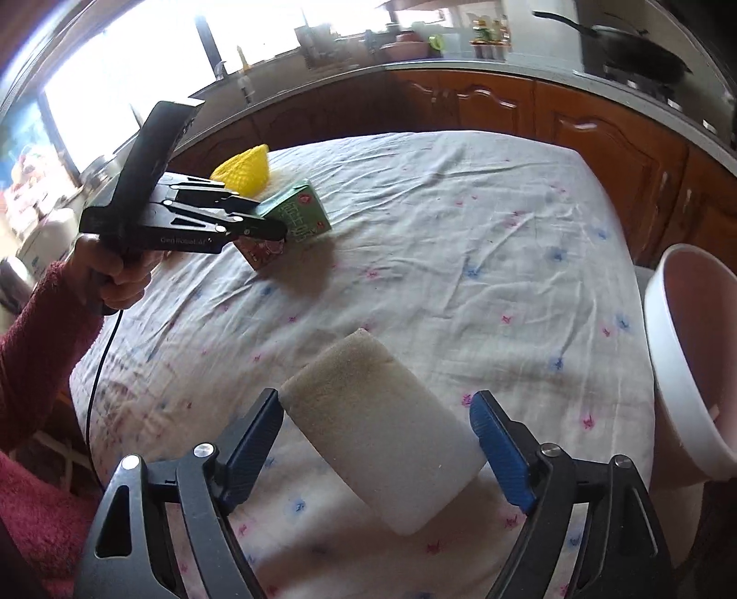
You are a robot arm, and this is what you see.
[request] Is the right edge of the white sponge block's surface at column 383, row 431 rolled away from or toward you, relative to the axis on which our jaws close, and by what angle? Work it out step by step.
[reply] Normal (right, down, forward): [-0.02, -0.51, -0.86]
Line between the fingertips: [1.00, 0.00, -0.02]
Result: 1° toward.
